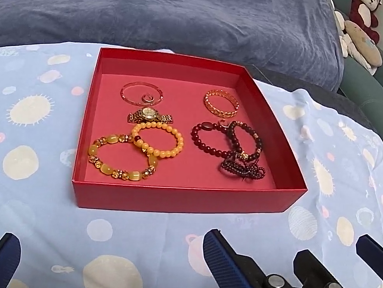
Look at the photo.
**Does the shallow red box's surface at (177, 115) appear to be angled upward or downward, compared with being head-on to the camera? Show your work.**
Normal (right, down, forward): x=0.27, y=-0.65, z=-0.70
Result: Up.

